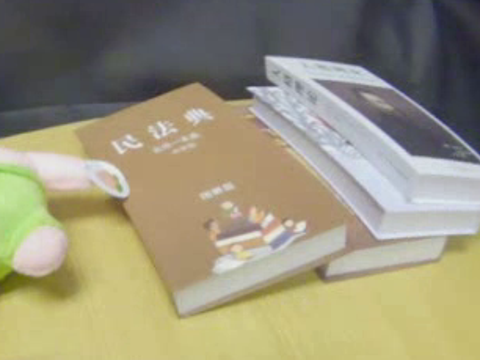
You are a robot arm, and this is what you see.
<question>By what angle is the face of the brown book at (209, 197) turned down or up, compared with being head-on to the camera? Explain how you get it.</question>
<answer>Normal (right, down, forward): x=-0.14, y=-0.74, z=-0.66
Result: up by 46°</answer>
